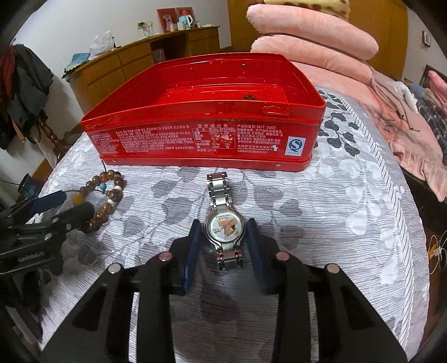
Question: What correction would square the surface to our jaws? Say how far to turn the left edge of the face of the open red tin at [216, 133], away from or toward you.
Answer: turn it 7° toward me

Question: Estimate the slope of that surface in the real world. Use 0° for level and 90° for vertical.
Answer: 89°

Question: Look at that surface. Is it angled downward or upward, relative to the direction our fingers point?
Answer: downward

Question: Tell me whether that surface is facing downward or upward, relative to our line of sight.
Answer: downward

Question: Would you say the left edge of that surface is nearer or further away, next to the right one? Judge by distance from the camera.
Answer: further away

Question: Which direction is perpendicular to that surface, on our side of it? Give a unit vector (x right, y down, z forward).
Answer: [-0.13, 0.78, -0.62]

